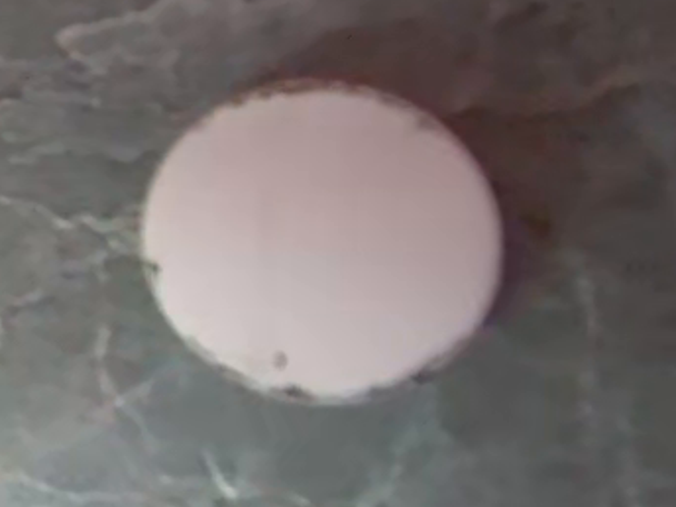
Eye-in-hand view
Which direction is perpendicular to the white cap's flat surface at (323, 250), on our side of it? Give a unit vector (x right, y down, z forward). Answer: x=-0.04, y=0.02, z=-1.00
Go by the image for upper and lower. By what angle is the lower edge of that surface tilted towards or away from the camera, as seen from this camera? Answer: 1° away from the camera.
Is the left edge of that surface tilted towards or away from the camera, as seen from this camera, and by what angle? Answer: 3° away from the camera.
